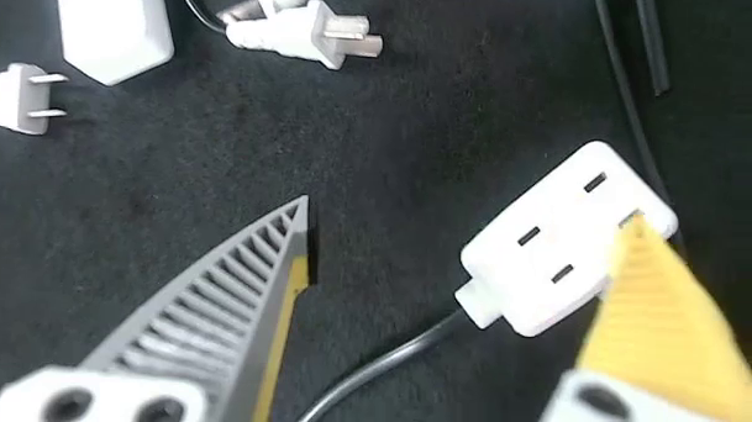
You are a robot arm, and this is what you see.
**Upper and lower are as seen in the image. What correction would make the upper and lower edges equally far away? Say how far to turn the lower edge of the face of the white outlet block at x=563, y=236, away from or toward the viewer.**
Turn it 2 degrees toward the viewer.

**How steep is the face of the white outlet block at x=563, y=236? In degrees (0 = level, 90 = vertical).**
1 degree.

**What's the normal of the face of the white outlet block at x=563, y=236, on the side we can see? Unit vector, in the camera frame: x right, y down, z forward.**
[-0.17, 0.00, -0.98]

